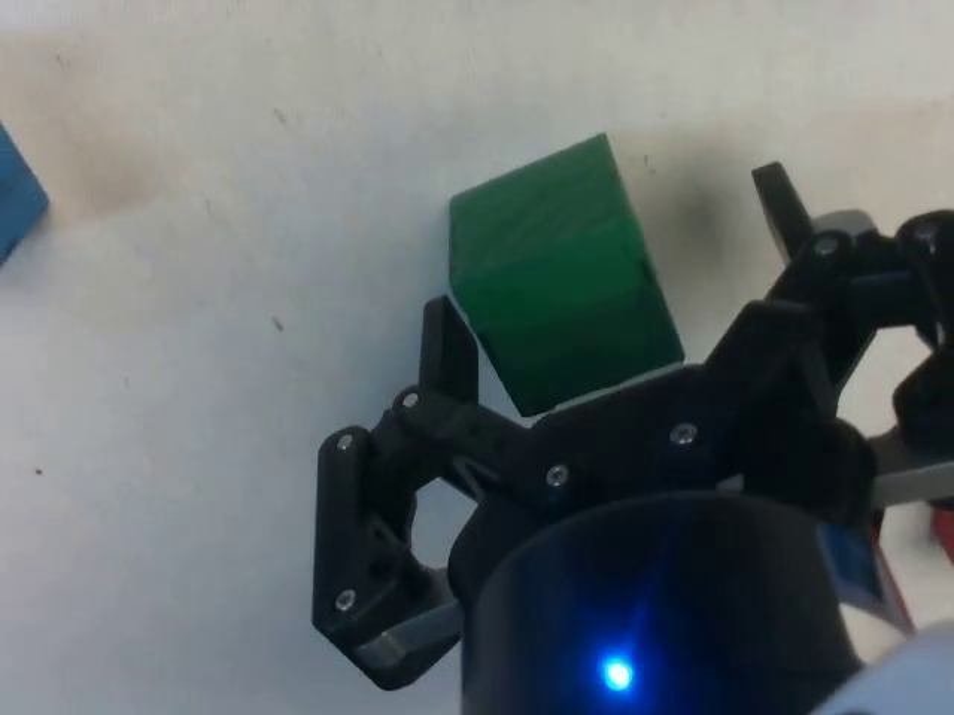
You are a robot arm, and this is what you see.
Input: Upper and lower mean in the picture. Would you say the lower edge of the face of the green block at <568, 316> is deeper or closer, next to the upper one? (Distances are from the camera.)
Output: deeper
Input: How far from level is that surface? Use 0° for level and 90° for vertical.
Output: 2°
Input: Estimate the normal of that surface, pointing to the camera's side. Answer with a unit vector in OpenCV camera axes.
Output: x=-0.01, y=0.59, z=-0.81
